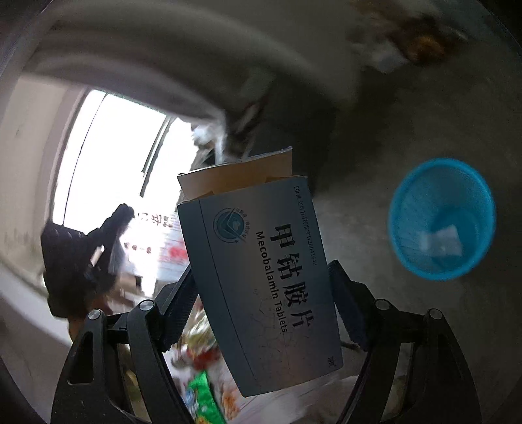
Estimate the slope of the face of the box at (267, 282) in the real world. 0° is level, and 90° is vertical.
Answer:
66°
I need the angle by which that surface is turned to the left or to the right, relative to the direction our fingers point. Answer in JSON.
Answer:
{"direction": "right", "degrees": 5}
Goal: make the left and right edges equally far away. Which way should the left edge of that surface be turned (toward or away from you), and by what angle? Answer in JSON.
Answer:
{"turn": "away", "degrees": 5}
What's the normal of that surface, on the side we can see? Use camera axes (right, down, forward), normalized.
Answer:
[0.06, -0.15, -0.99]
